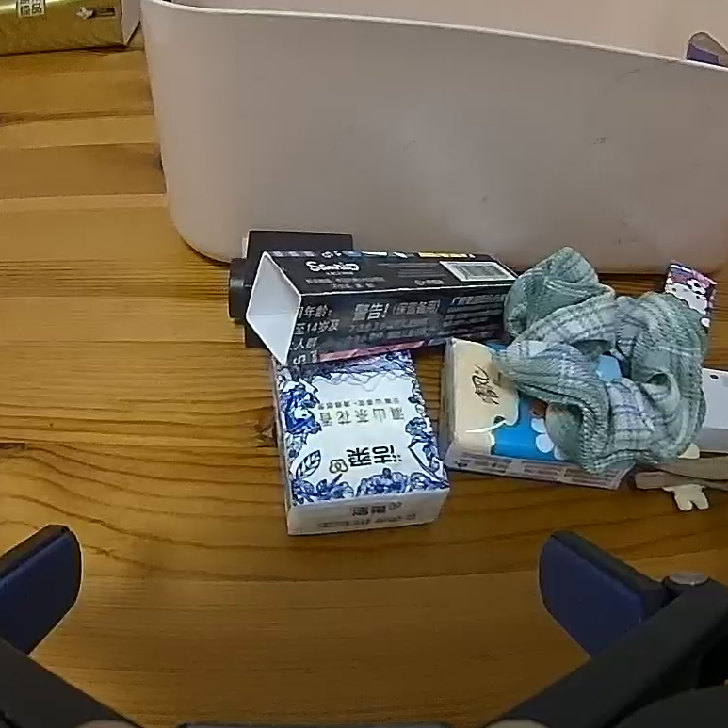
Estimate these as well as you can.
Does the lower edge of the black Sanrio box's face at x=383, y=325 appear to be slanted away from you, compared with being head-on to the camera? Yep
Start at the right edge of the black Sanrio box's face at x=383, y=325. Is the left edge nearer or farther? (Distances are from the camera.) Nearer
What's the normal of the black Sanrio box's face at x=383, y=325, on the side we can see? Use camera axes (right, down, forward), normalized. x=0.60, y=0.55, z=-0.59
